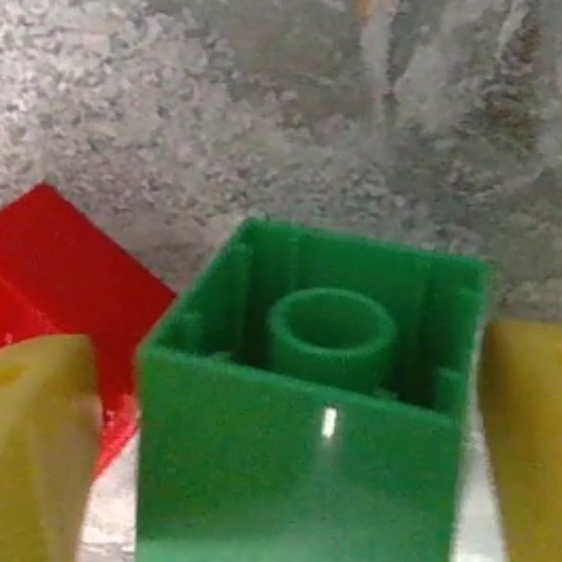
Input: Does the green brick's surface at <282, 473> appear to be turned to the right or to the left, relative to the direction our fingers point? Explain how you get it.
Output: Normal (right, down, forward): (-0.24, 0.49, -0.84)
Fingers: (0.00, -0.65, 0.76)
Result: to the left
